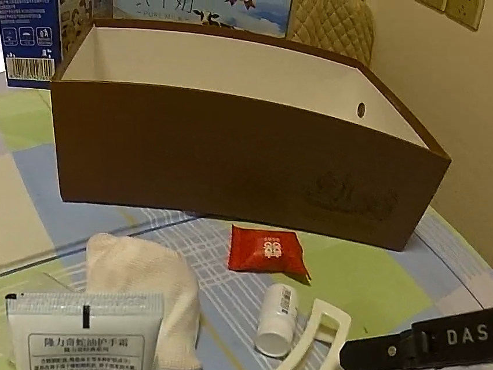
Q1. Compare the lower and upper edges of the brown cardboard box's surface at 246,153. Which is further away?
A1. The lower edge

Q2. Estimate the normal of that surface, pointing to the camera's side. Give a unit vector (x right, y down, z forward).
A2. (0.10, 0.58, -0.81)

